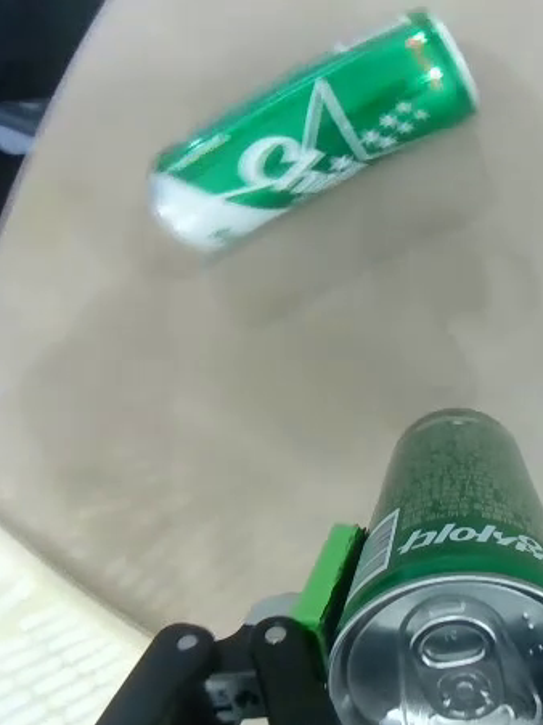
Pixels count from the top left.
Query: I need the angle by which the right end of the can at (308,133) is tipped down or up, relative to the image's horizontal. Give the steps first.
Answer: Ends: right (463,59); left (161,222)
Result: Up by 28°.
